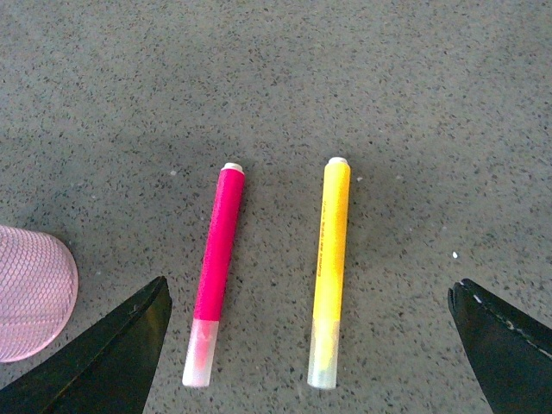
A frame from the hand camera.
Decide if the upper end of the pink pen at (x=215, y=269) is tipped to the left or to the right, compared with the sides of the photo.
right
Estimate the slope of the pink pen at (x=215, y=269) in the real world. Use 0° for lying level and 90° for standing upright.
1 degree
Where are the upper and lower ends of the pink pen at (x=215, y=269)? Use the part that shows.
(x=234, y=163) and (x=194, y=386)
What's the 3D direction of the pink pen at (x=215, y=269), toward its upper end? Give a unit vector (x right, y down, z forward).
x=0.14, y=-0.96, z=0.25
